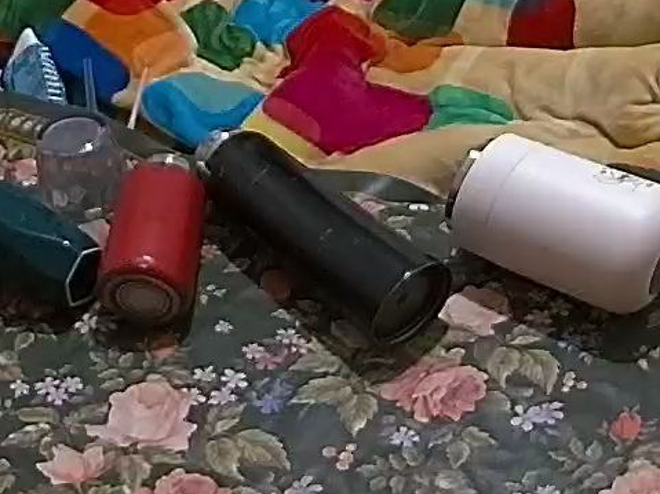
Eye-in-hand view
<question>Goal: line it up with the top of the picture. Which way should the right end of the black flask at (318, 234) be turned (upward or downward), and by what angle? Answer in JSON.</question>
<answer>{"turn": "up", "degrees": 40}</answer>
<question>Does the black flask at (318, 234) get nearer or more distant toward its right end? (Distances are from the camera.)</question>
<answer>Nearer.</answer>
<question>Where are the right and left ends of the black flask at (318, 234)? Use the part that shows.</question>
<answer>(433, 325) and (208, 138)</answer>
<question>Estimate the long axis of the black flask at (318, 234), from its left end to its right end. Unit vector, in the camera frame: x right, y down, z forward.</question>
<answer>(0.62, 0.54, -0.56)</answer>
